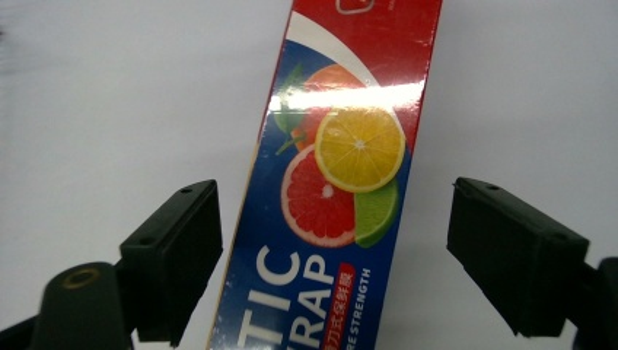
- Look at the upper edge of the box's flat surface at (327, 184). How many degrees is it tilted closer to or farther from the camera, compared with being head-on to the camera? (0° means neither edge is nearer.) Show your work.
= Normal (right, down, forward): [-0.11, -0.14, -0.98]
Result: Farther by 6 degrees.
